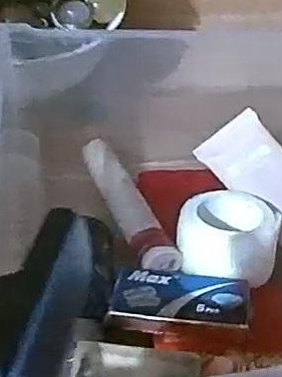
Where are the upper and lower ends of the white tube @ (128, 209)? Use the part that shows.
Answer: (89, 141) and (169, 276)
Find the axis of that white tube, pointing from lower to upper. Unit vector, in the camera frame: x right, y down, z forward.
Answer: [-0.36, -0.57, 0.74]
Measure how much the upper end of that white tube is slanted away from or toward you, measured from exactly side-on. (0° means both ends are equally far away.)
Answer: 48° away
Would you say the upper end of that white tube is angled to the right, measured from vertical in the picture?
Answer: no
